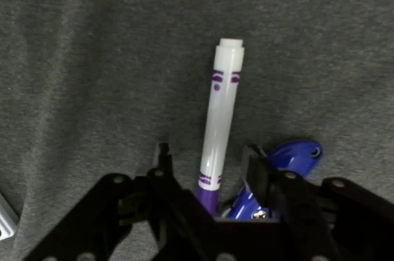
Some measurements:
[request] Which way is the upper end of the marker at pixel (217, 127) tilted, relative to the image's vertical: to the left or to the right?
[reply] right
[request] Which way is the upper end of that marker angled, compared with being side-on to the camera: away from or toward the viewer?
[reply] toward
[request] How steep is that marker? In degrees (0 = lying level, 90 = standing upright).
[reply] 0°
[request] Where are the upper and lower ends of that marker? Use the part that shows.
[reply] (231, 38) and (204, 213)
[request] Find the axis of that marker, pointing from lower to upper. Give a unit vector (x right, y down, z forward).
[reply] x=0.12, y=-0.94, z=-0.32
